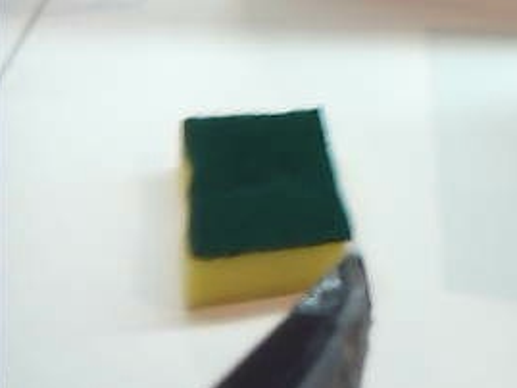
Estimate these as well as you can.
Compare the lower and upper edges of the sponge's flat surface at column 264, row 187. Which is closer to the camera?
the lower edge

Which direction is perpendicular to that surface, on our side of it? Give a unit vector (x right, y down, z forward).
x=0.03, y=-0.77, z=-0.64

